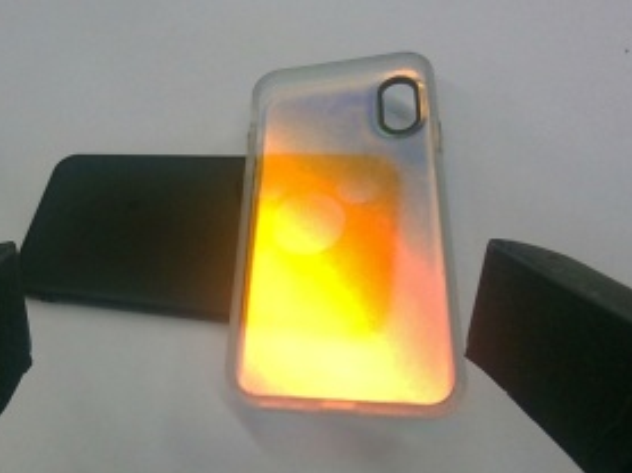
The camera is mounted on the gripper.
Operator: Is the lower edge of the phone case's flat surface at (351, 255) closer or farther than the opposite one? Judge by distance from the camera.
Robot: closer
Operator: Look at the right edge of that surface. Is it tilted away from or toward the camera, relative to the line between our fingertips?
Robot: toward
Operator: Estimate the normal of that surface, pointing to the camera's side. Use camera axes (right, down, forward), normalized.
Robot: [-0.05, -0.48, -0.88]
